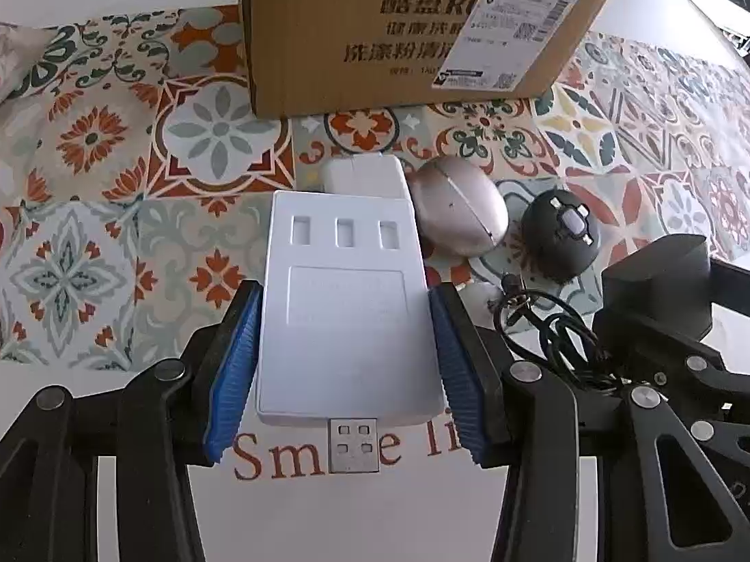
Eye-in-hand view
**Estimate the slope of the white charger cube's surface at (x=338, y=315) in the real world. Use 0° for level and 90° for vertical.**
8 degrees

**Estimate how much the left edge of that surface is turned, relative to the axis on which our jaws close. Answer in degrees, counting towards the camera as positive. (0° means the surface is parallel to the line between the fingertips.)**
4

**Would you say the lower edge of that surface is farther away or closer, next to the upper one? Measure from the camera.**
closer

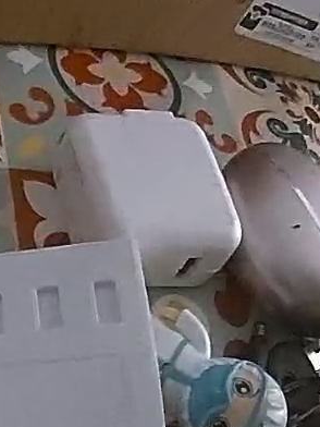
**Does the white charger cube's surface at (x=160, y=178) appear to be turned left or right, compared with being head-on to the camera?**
right

